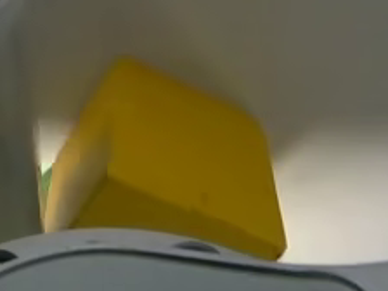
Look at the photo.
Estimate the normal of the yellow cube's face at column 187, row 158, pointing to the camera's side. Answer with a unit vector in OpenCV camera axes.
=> [0.55, -0.62, -0.56]
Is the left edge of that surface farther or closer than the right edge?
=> Closer.
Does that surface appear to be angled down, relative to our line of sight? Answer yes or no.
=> No.
